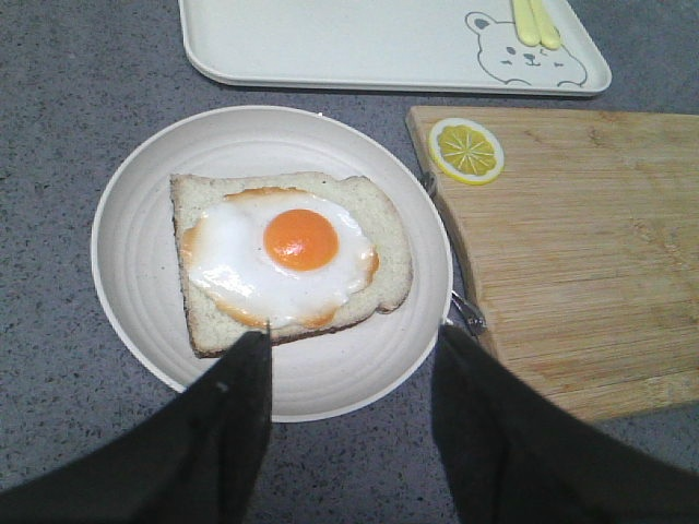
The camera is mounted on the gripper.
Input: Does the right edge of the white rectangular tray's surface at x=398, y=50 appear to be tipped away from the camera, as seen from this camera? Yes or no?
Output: Yes.
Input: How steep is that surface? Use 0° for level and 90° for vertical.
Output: 2°.
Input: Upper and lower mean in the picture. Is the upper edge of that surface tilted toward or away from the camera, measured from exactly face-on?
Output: Away from the camera.
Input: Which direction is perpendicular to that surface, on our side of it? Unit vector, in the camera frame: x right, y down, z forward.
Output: x=0.26, y=-0.47, z=-0.84
